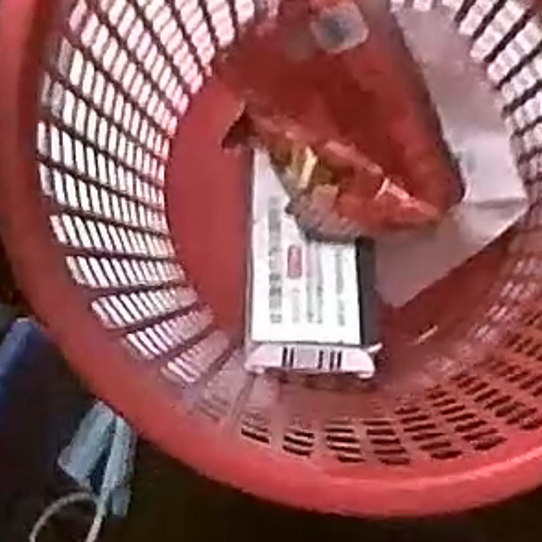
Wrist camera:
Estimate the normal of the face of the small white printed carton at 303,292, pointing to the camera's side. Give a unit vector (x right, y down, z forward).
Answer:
x=-0.01, y=-0.42, z=-0.91
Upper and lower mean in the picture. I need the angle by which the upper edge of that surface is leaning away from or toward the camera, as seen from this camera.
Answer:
24° away from the camera
